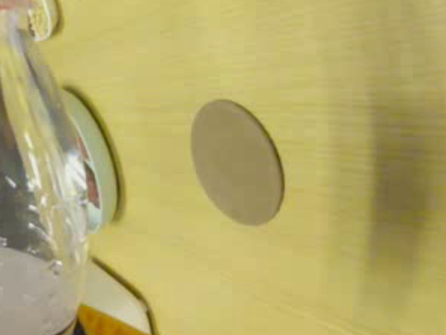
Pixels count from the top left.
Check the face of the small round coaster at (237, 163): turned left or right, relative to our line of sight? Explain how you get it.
Normal (right, down, forward): [-0.75, 0.33, -0.57]
Result: left
